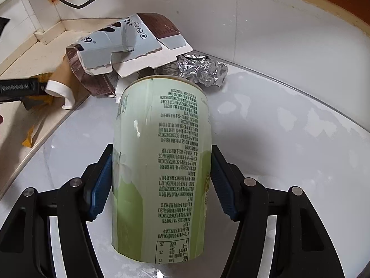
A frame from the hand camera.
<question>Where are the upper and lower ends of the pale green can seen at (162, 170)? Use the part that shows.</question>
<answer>(164, 75) and (159, 263)</answer>
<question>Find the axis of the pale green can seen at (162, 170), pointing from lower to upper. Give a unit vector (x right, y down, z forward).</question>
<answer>x=-0.02, y=-0.98, z=0.20</answer>
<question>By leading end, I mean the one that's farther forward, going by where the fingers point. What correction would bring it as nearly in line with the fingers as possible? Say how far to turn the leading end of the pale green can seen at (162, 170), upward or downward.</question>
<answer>Turn it 53° downward.</answer>
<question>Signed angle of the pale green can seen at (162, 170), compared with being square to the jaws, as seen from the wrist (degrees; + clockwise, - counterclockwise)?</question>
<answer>2</answer>
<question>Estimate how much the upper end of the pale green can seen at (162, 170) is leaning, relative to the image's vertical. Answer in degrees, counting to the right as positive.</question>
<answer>1</answer>
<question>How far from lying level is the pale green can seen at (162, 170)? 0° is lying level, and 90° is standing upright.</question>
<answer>16°.</answer>
